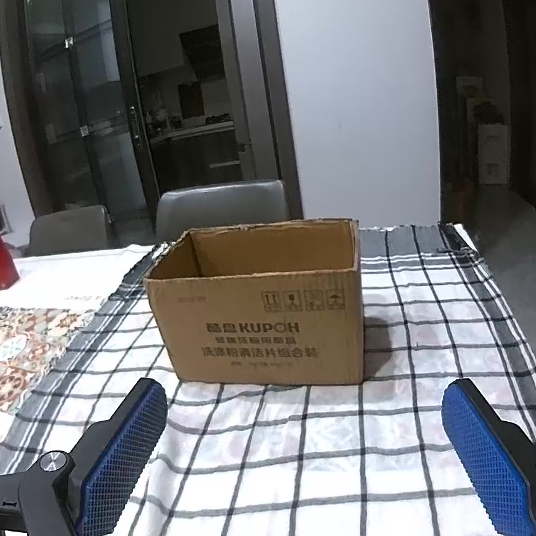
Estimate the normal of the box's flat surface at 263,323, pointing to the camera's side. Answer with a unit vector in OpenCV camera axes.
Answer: [-0.20, 0.48, -0.86]
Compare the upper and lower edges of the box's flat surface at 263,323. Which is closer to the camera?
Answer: upper
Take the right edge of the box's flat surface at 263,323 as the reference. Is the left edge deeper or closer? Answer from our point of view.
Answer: deeper
